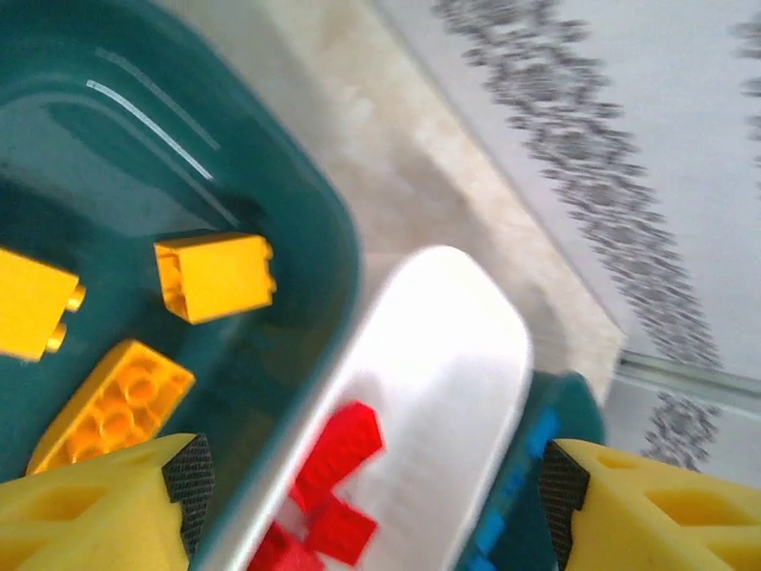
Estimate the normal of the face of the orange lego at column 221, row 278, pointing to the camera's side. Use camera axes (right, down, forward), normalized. x=0.66, y=0.14, z=-0.74
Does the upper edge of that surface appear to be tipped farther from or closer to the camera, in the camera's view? Closer to the camera
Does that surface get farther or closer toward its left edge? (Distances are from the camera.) Closer
